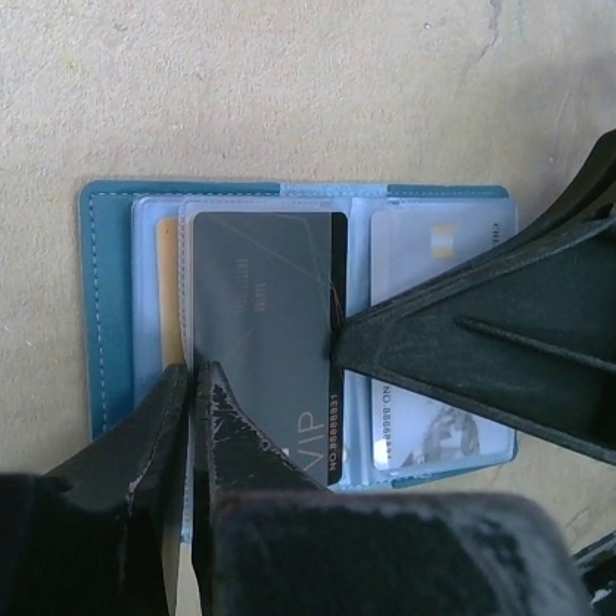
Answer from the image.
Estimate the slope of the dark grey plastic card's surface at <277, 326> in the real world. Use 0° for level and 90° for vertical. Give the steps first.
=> Normal (right, down, forward): (0.59, 0.13, -0.80)
Up: (0.57, 0.12, -0.82)
Result: 2°.
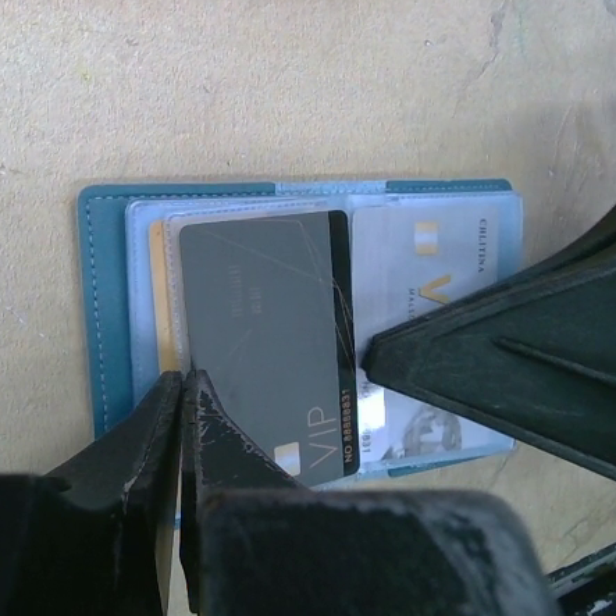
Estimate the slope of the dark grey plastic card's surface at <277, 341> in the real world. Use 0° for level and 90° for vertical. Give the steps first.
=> Normal (right, down, forward): (0.51, 0.14, -0.85)
Up: (0.54, 0.10, -0.83)
Result: 3°.
